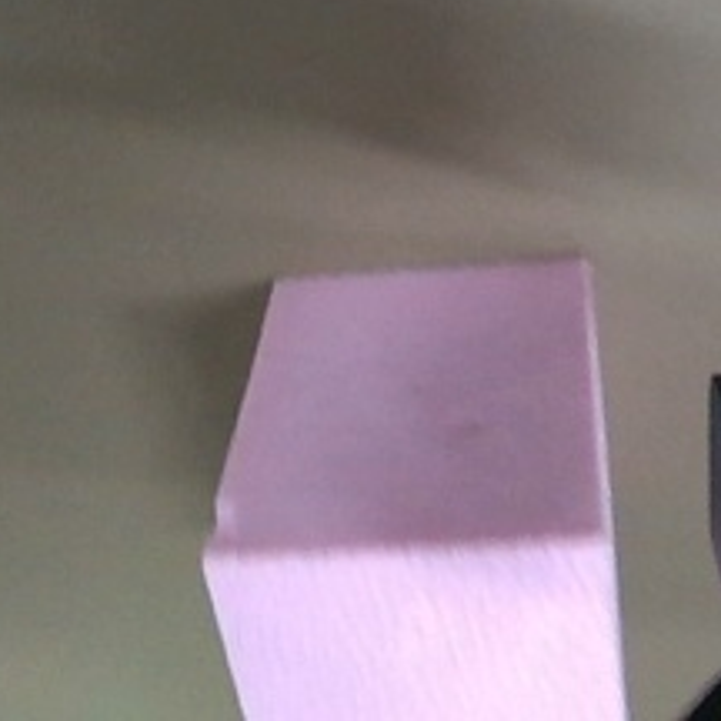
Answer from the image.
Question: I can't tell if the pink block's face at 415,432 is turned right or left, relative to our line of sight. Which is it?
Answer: left

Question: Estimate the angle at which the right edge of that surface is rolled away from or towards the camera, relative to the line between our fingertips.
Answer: towards by 7 deg

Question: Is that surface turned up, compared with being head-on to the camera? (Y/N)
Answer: Y

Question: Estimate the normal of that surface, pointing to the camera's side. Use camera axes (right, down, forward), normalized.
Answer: [-0.16, -0.79, -0.60]

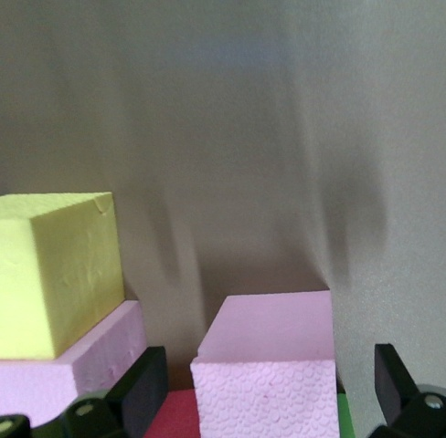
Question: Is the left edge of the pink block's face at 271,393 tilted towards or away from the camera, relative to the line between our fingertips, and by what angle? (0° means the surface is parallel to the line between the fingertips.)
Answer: away by 4 deg

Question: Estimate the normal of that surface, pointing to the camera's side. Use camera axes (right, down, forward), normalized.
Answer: [-0.25, 0.20, -0.95]

